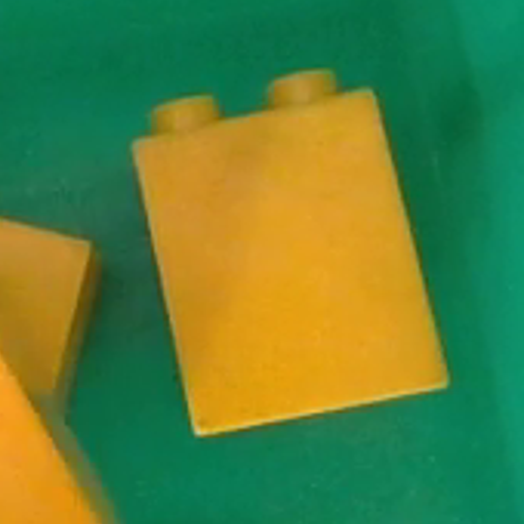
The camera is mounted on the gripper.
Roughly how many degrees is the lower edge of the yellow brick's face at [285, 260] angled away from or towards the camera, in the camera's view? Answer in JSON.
{"direction": "towards", "degrees": 4}
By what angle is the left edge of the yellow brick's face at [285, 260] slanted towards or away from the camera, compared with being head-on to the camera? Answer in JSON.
{"direction": "towards", "degrees": 4}
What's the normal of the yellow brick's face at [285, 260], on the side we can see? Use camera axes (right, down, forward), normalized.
[0.05, -0.07, -1.00]
